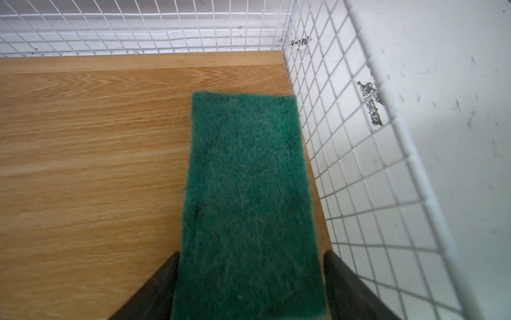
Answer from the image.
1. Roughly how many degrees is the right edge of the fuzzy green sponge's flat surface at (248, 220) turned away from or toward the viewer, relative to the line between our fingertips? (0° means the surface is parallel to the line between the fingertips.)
4 degrees away
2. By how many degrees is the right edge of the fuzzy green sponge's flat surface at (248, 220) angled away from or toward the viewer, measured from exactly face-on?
3 degrees away
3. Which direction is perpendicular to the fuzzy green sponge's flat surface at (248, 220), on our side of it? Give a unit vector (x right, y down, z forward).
x=0.08, y=-0.35, z=-0.93
